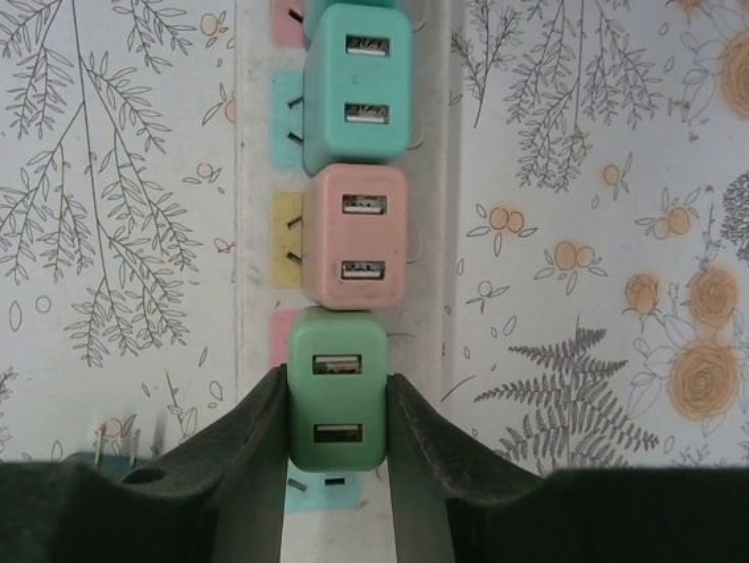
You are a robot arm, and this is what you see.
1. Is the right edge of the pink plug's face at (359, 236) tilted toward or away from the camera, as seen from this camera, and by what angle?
8° away
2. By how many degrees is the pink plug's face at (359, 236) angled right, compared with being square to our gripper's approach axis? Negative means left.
9
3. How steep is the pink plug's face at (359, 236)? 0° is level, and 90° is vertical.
4°
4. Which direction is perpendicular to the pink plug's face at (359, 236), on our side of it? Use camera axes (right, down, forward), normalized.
(0.16, 0.04, -0.99)
